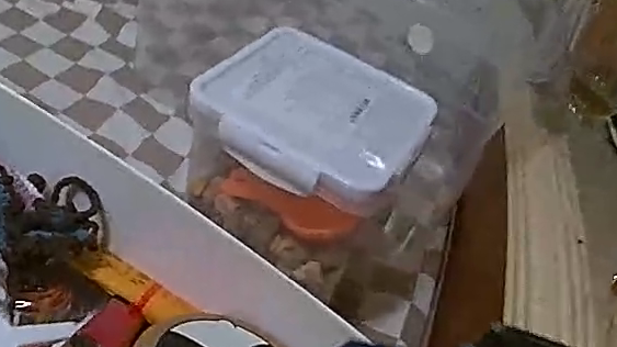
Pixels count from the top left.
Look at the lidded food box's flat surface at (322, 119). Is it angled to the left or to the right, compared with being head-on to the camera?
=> to the right
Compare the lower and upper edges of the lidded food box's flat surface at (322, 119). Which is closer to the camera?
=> the lower edge
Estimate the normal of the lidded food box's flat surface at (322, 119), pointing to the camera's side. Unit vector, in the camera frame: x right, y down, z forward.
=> (0.24, -0.78, -0.58)
